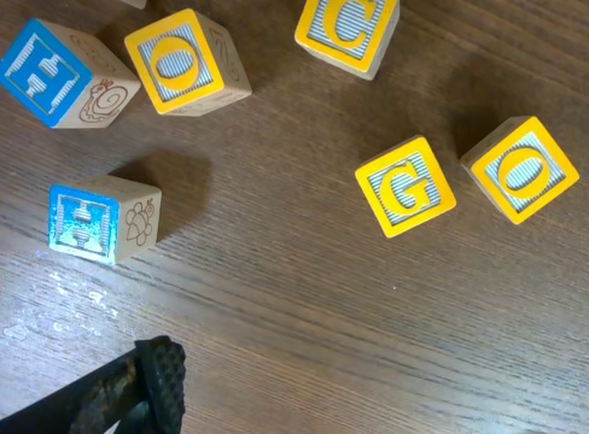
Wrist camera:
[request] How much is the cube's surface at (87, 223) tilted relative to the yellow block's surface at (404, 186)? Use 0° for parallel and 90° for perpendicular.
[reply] 1°.
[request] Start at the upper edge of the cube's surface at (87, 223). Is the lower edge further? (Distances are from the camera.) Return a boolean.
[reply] True
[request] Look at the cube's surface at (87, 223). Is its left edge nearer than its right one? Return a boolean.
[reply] False
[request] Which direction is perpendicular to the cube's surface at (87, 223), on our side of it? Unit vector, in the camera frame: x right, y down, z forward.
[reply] [-0.24, 0.21, -0.95]
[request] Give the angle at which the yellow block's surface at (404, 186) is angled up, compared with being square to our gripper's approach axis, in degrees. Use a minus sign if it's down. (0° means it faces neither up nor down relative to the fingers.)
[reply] 13
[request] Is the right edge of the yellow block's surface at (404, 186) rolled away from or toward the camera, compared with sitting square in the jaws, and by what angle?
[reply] 4° toward.
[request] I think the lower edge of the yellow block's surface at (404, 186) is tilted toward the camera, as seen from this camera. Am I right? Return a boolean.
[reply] False
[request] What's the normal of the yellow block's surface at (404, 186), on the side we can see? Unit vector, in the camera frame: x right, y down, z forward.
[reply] [-0.26, 0.22, -0.94]
